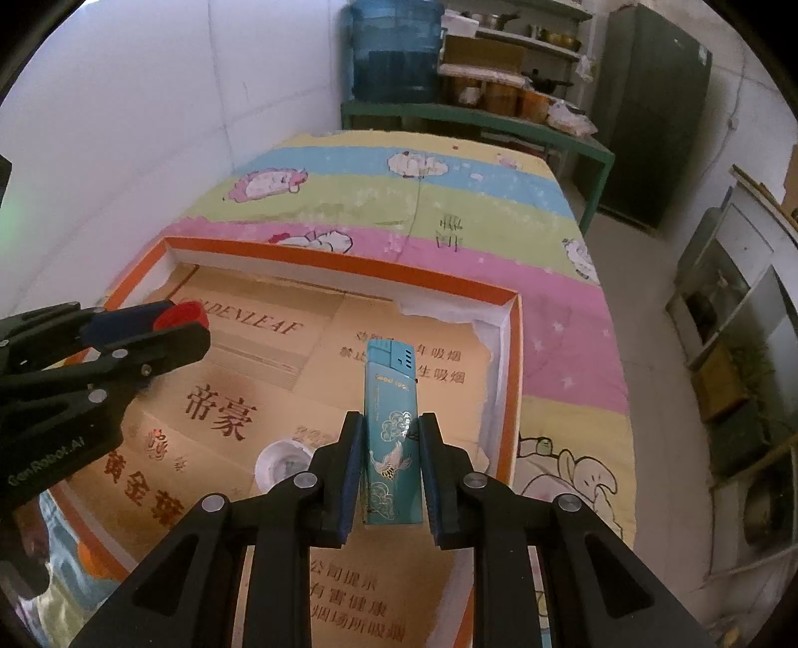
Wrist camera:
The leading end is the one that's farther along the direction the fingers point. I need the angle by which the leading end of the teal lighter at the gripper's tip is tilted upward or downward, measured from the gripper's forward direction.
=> 43 degrees upward
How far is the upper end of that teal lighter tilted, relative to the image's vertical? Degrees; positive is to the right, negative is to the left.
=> -1
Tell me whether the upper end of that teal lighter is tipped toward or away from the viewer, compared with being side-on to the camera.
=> Away from the viewer
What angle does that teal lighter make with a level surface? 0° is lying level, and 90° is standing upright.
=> 5 degrees
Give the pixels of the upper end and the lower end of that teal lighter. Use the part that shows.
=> <389, 338> and <394, 526>
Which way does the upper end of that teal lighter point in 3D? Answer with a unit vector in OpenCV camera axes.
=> [-0.03, -0.81, 0.58]
